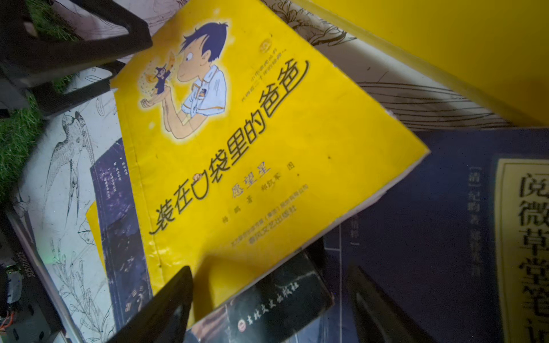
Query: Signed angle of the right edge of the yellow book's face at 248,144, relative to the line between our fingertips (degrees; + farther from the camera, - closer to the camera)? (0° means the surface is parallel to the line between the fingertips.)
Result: -23
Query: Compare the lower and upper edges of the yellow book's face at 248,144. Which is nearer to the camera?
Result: lower
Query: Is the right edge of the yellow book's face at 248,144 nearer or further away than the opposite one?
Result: nearer
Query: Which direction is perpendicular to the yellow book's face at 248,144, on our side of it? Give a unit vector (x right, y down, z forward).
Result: (-0.35, -0.27, -0.89)
